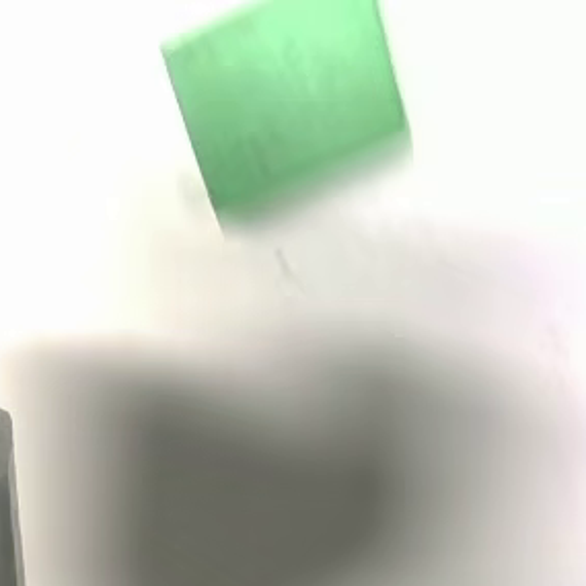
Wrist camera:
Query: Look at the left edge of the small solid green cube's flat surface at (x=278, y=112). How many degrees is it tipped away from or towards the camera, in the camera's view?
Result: 7 degrees towards
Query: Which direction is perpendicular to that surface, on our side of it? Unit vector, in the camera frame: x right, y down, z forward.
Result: (0.15, 0.17, -0.97)
